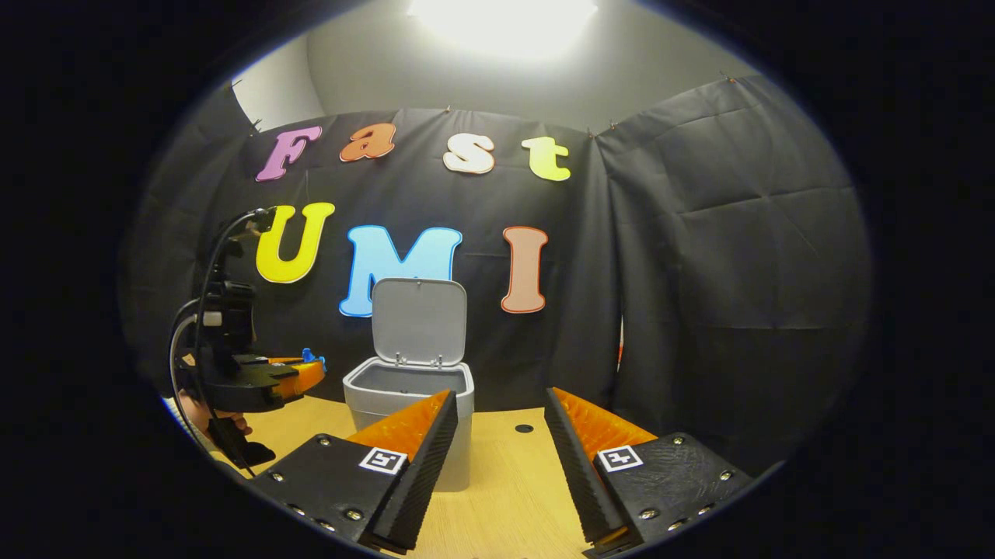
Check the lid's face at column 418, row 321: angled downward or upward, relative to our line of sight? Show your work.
Normal (right, down, forward): x=0.17, y=0.09, z=-0.98
Result: Down.

